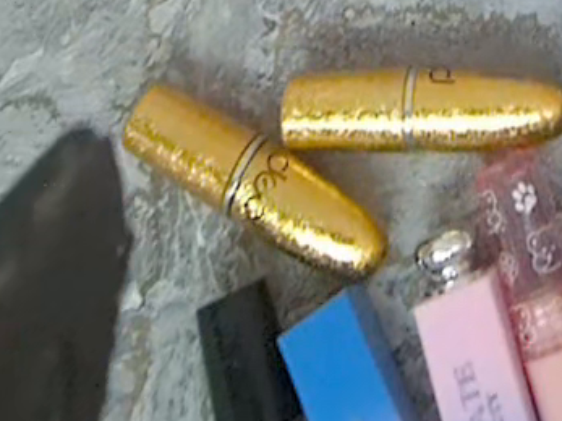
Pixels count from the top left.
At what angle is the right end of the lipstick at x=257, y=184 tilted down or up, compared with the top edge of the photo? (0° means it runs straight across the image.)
31 deg down
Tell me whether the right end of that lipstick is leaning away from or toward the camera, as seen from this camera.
toward the camera
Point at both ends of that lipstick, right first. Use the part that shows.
x=382, y=260 and x=132, y=108
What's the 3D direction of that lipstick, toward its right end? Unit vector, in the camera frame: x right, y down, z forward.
[0.85, 0.47, -0.22]
